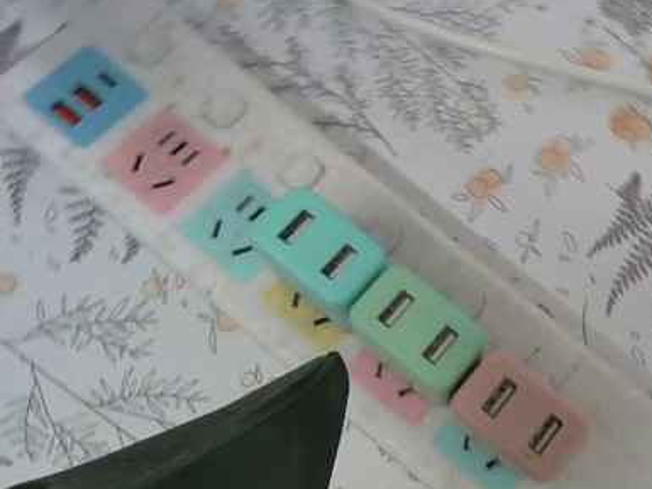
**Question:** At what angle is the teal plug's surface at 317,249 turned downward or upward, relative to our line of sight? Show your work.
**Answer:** Normal (right, down, forward): (-0.17, -0.32, -0.93)
Result: up by 19 degrees

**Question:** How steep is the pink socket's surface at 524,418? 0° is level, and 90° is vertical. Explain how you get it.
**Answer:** Normal (right, down, forward): (-0.16, -0.29, -0.94)
Up: (-0.18, -0.33, -0.93)
Result: 2 degrees

